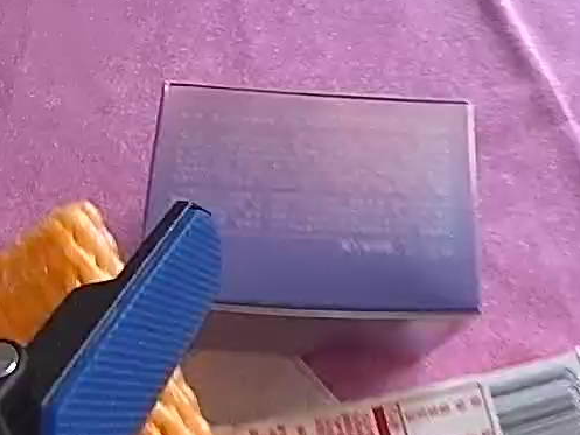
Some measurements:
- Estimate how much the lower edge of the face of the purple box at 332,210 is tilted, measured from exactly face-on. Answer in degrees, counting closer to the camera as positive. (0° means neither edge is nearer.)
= 17
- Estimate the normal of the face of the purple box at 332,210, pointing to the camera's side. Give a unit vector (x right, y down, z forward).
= x=-0.03, y=-0.28, z=-0.96
